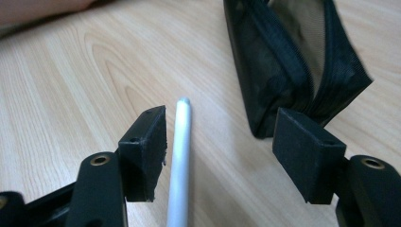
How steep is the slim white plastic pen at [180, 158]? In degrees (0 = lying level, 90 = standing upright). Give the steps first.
Ends: upper [183, 97]; lower [177, 226]
Axis, lower to upper (right, down, forward): (-0.01, -0.81, 0.59)
Up: (-0.03, -0.58, -0.81)
Result: 1°.
